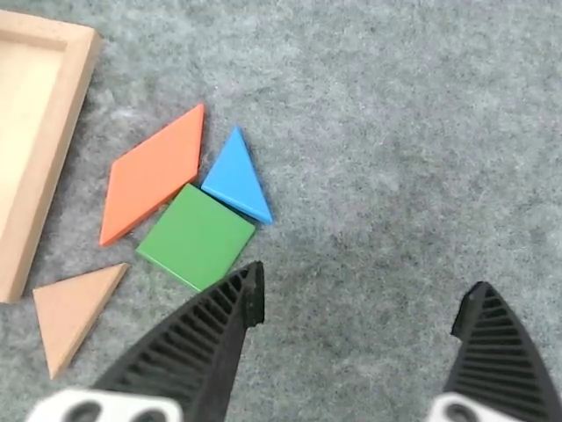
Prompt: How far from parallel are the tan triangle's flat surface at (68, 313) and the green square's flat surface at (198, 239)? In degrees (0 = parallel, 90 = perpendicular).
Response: 1°.

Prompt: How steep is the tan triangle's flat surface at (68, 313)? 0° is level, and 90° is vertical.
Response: 1°.

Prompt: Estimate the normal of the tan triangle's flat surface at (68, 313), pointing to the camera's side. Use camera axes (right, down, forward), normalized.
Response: x=0.13, y=-0.23, z=-0.96

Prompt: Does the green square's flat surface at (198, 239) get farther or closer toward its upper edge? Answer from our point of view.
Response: Farther.

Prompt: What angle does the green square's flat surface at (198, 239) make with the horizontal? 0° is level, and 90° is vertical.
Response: 0°.

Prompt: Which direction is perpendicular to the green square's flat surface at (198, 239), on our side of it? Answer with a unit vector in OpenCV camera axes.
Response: x=0.12, y=-0.24, z=-0.96

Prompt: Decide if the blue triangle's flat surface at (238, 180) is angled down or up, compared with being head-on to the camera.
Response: Up.

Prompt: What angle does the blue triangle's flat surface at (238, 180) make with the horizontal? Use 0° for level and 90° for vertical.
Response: 1°.

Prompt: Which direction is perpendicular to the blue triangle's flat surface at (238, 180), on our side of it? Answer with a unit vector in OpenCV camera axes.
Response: x=0.11, y=-0.25, z=-0.96

